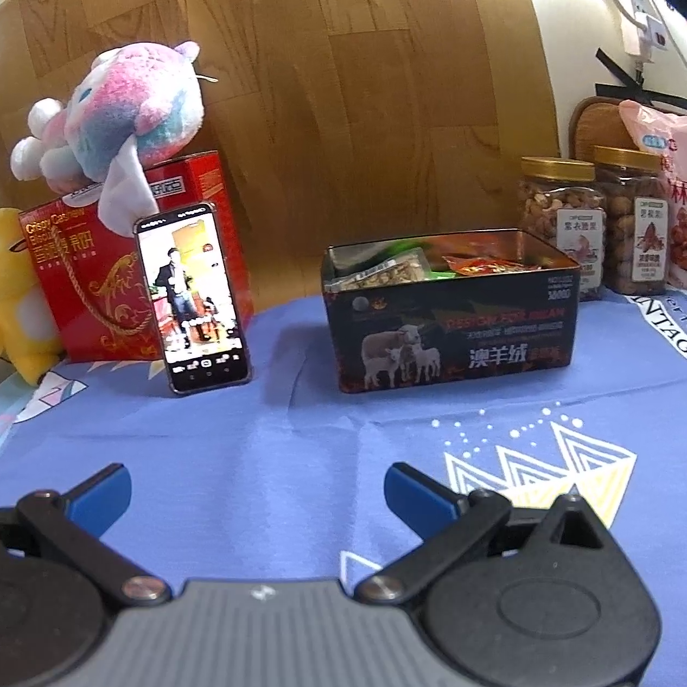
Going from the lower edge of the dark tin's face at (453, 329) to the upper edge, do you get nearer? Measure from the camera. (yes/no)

yes

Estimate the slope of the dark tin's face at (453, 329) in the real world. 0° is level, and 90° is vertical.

87 degrees

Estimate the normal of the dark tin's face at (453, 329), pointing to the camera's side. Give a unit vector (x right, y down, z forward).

[0.02, 0.47, -0.88]

